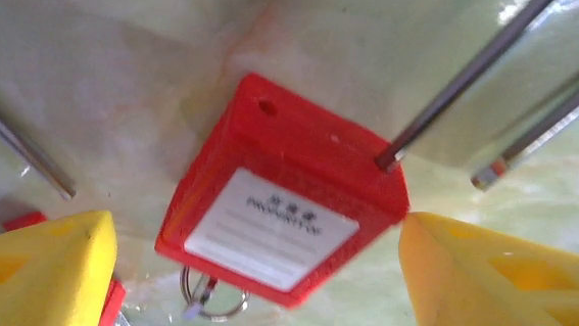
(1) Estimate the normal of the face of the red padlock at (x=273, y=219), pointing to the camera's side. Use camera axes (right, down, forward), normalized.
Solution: [-0.07, 0.70, -0.71]
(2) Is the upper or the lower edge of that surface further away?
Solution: the lower edge
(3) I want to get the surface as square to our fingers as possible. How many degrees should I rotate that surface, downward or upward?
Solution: turn it upward by 4 degrees
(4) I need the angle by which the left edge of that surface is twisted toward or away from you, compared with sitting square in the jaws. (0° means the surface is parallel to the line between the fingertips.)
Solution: away from me by 7 degrees
